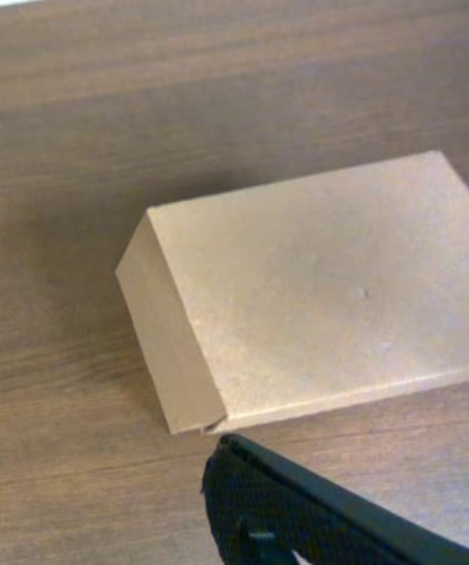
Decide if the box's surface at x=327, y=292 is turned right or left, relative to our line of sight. Right
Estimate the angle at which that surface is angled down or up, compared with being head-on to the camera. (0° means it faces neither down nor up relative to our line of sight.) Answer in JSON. {"direction": "up", "degrees": 28}
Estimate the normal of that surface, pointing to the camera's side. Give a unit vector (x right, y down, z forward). [0.34, -0.43, -0.84]
